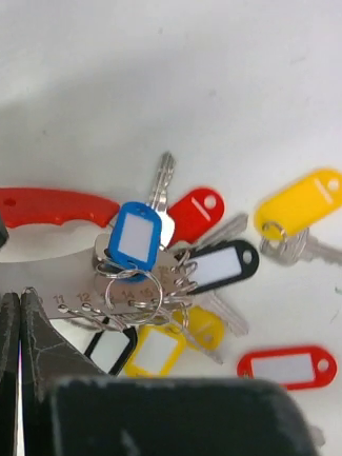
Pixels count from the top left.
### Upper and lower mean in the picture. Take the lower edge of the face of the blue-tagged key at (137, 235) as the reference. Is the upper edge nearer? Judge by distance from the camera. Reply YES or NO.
NO

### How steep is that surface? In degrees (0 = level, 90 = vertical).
44 degrees

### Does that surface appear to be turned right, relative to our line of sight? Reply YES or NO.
YES

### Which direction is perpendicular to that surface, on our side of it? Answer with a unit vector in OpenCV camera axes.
[0.41, -0.65, -0.64]

